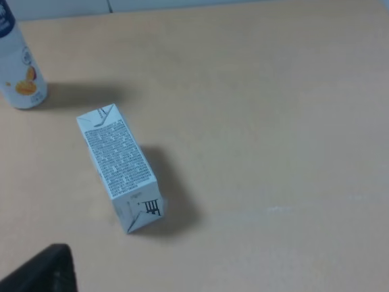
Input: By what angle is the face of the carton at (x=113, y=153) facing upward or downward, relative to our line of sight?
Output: 40 degrees up
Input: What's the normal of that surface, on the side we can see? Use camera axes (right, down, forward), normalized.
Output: (-0.03, -0.65, -0.76)
